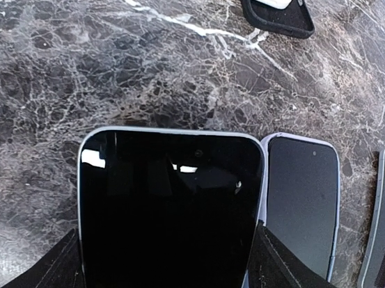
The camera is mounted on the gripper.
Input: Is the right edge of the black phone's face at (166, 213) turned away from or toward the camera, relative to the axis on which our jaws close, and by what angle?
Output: away by 7°
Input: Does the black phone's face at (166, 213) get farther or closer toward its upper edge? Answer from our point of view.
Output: closer
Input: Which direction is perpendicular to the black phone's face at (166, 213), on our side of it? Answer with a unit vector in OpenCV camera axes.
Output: [0.22, 0.10, -0.97]
